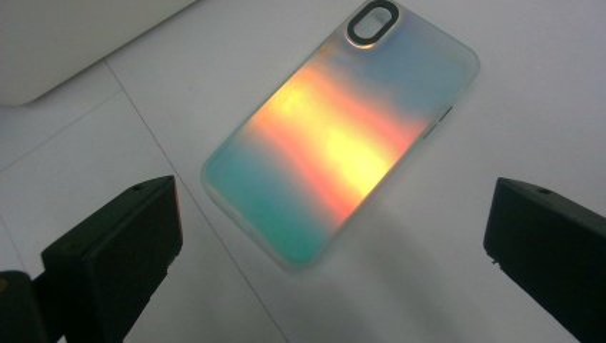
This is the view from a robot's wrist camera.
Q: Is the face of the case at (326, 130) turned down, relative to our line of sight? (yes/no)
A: No.
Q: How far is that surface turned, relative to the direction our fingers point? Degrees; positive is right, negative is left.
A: -5
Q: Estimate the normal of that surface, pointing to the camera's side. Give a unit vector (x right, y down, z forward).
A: [-0.06, -0.23, -0.97]
